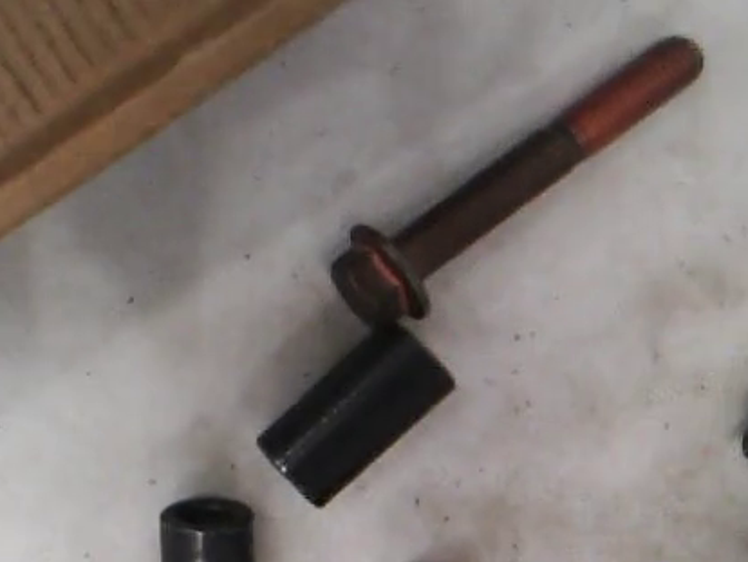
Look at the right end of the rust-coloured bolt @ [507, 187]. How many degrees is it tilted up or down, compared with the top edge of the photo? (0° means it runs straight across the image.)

Up by 36 deg

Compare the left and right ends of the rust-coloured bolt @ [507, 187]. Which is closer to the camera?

Left

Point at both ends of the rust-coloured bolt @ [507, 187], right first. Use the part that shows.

[697, 48] and [348, 304]

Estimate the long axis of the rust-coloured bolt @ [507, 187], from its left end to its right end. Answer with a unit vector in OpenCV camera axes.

x=0.78, y=-0.58, z=0.26

